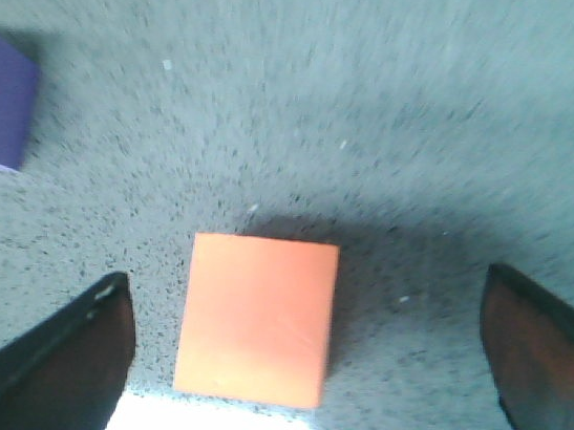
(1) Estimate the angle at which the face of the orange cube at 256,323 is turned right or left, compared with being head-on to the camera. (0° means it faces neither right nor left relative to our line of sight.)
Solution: 8° left
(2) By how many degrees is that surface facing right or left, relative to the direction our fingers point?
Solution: 2° left
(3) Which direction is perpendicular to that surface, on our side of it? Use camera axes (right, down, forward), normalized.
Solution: x=-0.08, y=-0.09, z=-0.99
